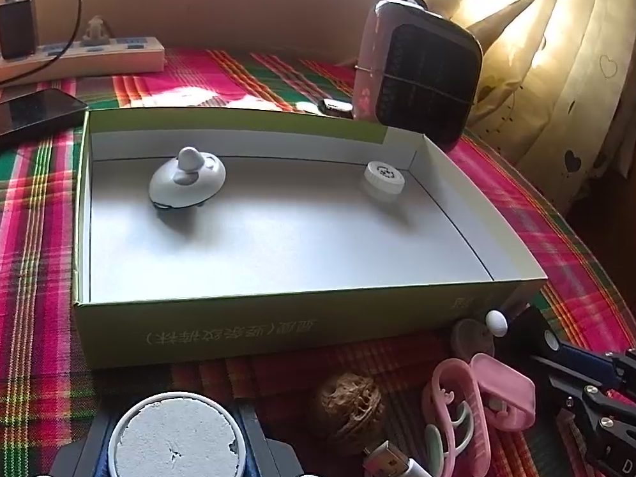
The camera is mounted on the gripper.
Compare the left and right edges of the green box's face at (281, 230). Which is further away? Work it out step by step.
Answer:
Normal (right, down, forward): [0.32, -0.73, -0.60]
Result: the right edge
